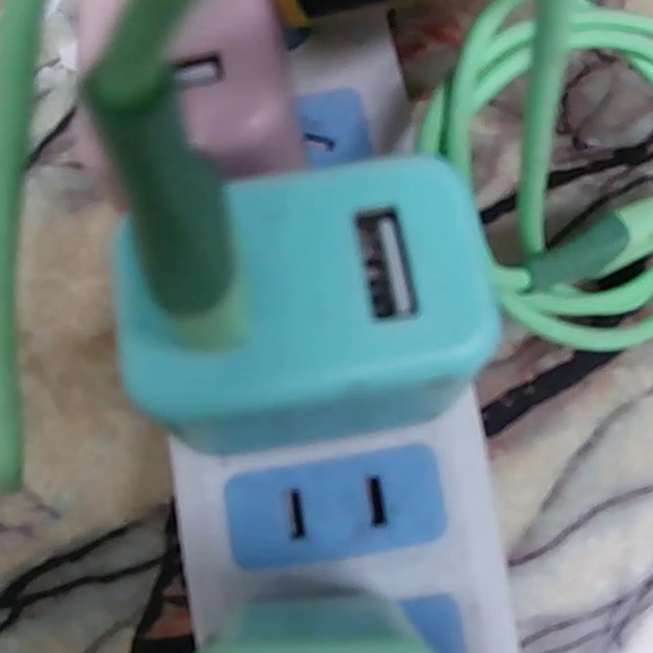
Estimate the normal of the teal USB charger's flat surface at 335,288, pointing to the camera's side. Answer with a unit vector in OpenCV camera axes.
[-0.02, -0.22, -0.97]
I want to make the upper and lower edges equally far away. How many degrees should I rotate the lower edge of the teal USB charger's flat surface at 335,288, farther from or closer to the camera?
Turn it 16 degrees farther from the camera.
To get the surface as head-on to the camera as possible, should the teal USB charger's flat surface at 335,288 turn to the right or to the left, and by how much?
Turn it 1 degree right.
